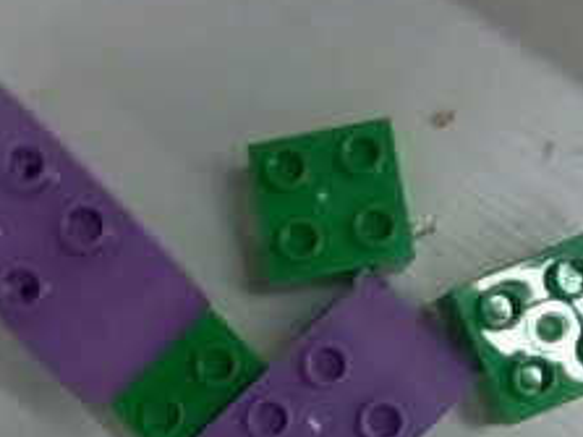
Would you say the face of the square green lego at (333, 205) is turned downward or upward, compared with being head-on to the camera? up
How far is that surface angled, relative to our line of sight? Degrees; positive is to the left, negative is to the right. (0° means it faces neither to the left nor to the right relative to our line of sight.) 0
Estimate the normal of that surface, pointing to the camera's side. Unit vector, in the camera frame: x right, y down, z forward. [-0.04, -0.13, -0.99]
